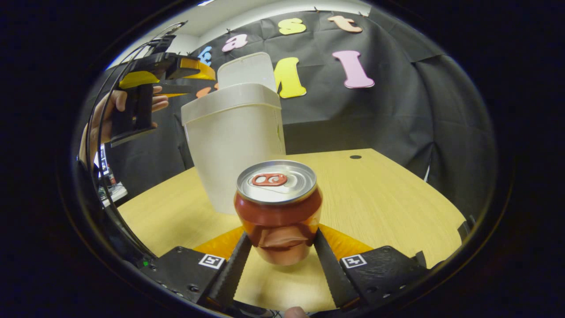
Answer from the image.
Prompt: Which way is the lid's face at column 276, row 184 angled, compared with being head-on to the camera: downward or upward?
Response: up

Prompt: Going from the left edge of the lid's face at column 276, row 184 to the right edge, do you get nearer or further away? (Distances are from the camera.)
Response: nearer

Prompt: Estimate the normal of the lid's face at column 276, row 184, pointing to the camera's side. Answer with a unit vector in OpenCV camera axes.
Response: [-0.07, -0.85, -0.52]

